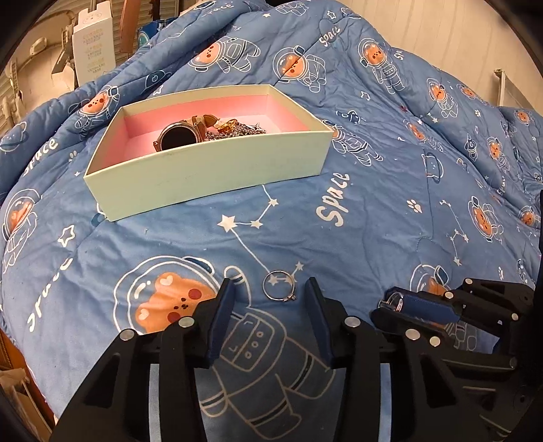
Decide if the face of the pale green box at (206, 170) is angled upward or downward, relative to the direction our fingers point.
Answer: downward
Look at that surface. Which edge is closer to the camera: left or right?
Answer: the left edge
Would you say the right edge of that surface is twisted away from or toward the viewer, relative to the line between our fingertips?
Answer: away from the viewer
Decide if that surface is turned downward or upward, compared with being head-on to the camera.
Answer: downward
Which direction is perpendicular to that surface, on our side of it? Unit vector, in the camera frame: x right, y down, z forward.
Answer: [0.38, 0.73, -0.56]
